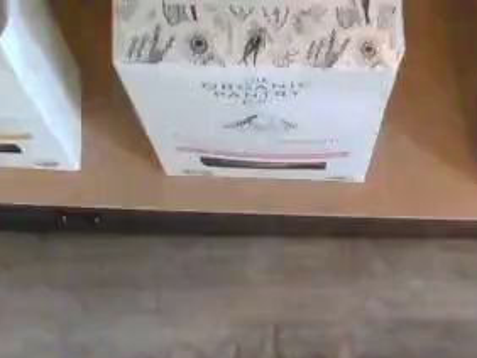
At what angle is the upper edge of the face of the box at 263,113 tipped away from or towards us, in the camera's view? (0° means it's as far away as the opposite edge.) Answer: 72 degrees towards.
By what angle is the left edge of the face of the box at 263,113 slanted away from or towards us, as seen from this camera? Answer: 3 degrees away.
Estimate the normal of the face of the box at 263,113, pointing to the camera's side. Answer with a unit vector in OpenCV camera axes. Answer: x=-0.02, y=0.97, z=-0.26
